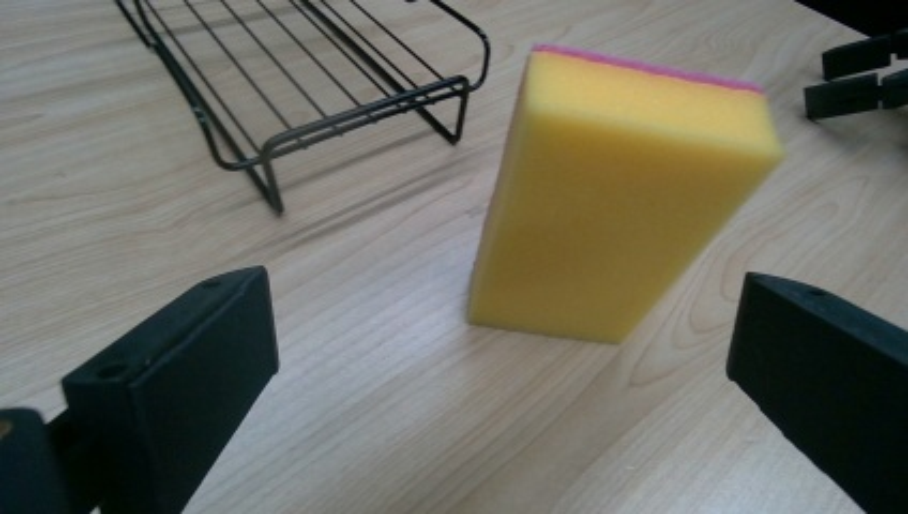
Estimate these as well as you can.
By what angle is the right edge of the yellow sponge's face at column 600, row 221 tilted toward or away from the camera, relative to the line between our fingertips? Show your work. Normal (right, down, forward): [-0.10, 0.78, -0.62]
Line between the fingertips: [1.00, 0.00, 0.00]
Result: 6° toward.
